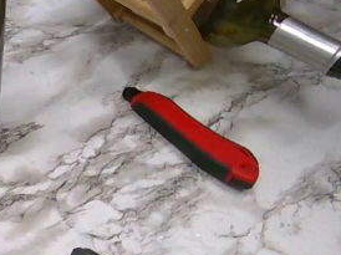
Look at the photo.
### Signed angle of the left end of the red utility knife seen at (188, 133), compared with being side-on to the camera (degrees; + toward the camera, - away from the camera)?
-20

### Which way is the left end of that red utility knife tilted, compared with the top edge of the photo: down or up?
up

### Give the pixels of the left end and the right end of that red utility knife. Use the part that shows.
(126, 87) and (254, 183)

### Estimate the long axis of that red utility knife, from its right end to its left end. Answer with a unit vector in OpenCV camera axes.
x=-0.72, y=-0.59, z=0.36

